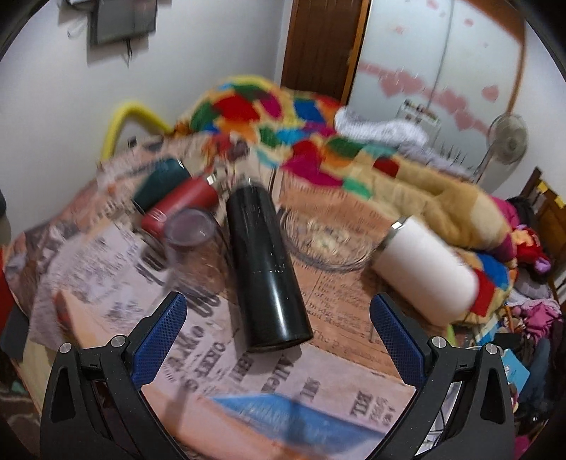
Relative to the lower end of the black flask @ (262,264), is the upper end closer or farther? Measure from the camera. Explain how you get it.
Ends: upper (245,179); lower (281,349)
Axis, lower to upper (right, down, forward): [-0.23, -0.78, 0.58]
Result: Farther.
